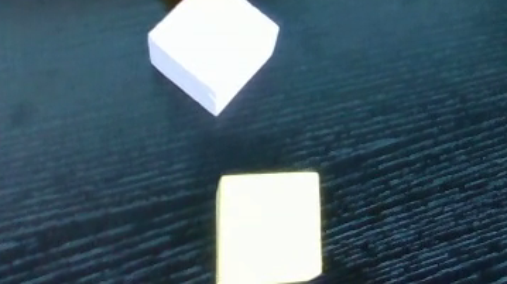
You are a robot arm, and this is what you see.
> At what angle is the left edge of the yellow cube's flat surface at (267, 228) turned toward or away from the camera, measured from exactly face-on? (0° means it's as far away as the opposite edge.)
toward by 3 degrees
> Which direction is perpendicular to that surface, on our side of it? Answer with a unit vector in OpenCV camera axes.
x=0.03, y=-0.21, z=-0.98
